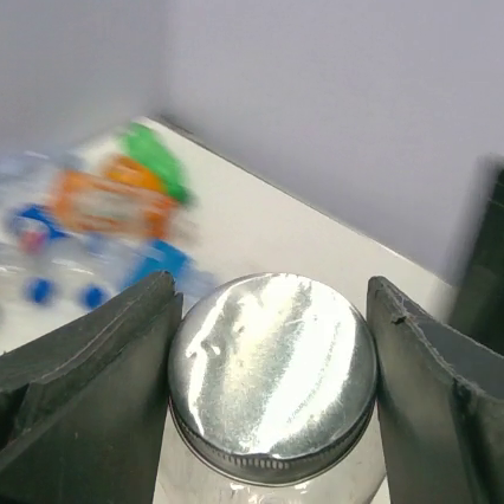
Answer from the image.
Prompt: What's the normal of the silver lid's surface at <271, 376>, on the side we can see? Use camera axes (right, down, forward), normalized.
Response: (-0.06, -0.64, -0.77)

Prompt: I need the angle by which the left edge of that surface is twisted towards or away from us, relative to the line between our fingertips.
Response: 0 deg

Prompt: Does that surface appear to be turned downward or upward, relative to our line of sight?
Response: Up

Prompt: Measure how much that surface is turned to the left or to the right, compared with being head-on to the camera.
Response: Left by 2 deg

